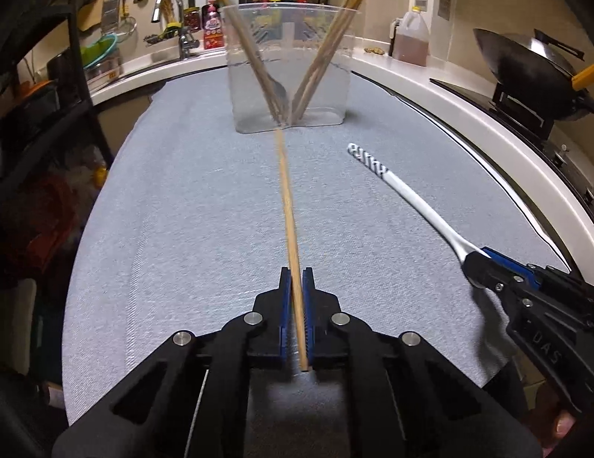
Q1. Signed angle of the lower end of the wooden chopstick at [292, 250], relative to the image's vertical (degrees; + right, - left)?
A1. 6

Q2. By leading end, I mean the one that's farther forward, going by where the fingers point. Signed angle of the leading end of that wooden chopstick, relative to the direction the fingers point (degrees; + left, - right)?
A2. 6

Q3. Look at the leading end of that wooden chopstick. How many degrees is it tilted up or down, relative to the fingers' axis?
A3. 31° up

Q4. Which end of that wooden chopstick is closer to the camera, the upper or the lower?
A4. lower

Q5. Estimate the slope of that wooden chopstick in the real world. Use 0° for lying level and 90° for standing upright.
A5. 1°

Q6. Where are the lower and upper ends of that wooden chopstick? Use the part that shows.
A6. [305, 370] and [280, 128]

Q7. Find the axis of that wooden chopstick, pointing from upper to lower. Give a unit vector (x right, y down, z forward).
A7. [0.10, 0.76, -0.65]

